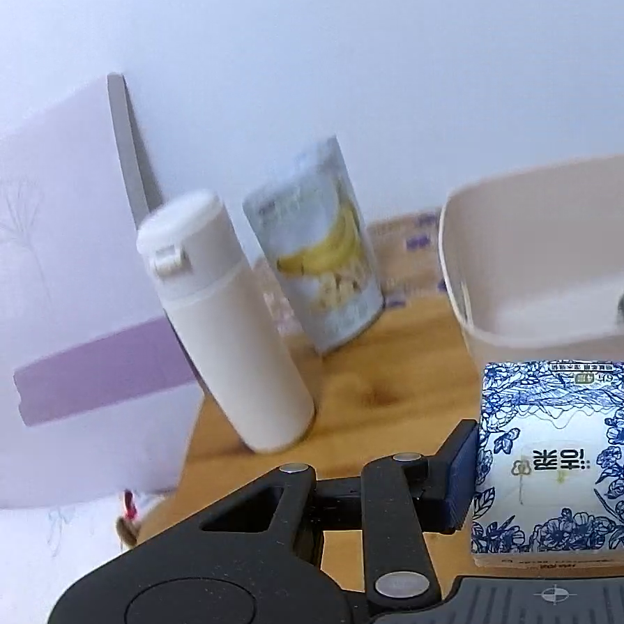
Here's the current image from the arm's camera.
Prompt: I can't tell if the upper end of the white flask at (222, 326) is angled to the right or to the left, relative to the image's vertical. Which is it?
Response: left

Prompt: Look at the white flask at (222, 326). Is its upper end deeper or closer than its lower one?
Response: closer

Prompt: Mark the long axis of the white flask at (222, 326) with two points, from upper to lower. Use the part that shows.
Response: (167, 202) and (290, 444)

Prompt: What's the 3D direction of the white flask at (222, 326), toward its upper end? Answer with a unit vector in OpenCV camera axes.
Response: [-0.34, -0.79, -0.51]

